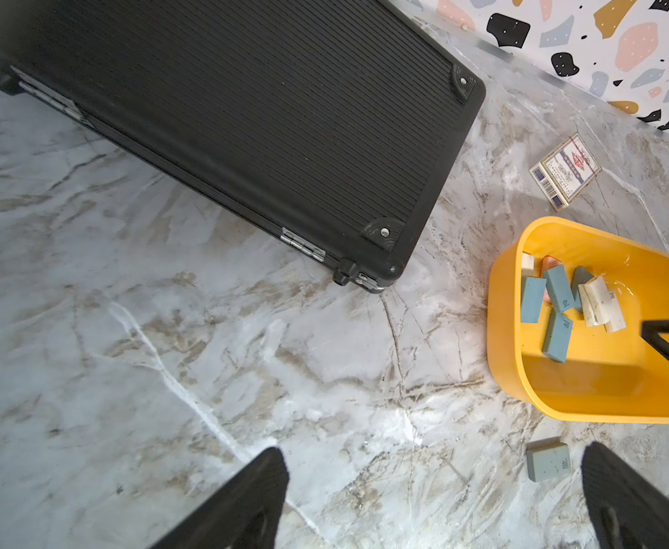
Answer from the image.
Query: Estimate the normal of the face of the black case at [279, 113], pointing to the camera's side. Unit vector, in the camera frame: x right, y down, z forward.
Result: [0.06, -0.22, -0.97]
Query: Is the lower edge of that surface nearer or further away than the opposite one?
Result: nearer
